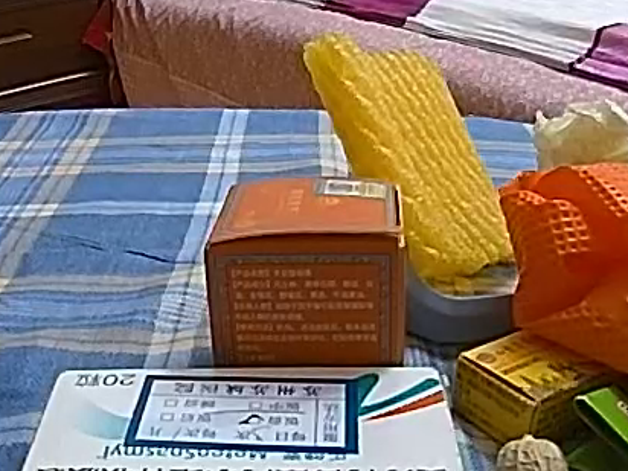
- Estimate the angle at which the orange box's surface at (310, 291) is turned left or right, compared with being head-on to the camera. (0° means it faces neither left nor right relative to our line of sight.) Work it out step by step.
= Normal (right, down, forward): x=-0.06, y=0.31, z=-0.95
Result: 4 deg left
